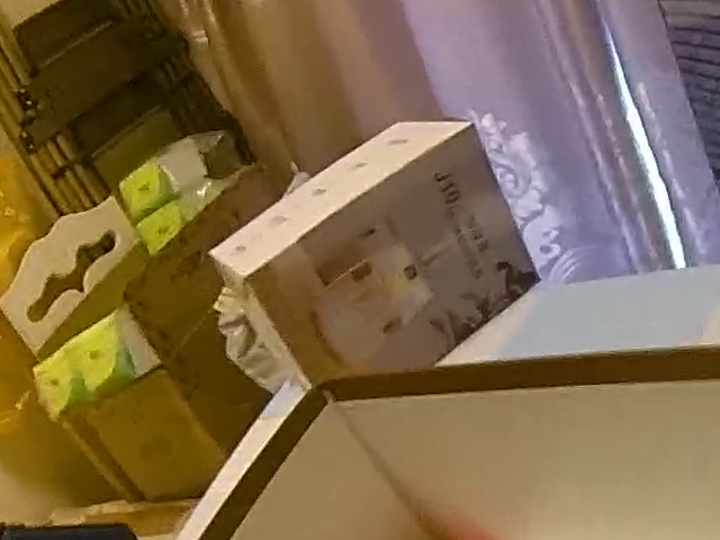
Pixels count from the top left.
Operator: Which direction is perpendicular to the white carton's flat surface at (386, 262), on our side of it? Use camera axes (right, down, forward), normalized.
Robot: x=0.34, y=0.14, z=-0.93
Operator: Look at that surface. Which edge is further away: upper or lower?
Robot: Lower.
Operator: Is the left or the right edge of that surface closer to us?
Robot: Left.
